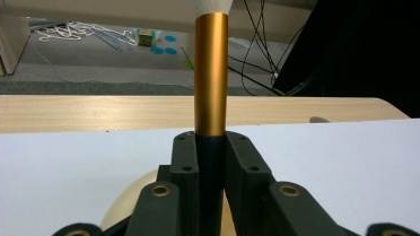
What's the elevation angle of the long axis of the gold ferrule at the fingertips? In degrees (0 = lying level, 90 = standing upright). 55°
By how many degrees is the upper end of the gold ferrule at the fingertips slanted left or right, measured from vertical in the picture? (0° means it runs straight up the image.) right by 2°
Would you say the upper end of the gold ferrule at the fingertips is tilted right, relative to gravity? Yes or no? no
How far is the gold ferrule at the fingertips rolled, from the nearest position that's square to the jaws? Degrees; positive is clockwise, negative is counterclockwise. 1
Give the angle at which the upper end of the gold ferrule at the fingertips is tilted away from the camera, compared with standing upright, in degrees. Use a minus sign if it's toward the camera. 32
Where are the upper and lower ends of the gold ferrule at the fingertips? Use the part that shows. x=214, y=12 and x=210, y=135
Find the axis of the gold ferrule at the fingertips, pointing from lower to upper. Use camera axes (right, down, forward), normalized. x=0.03, y=-1.00, z=-0.06
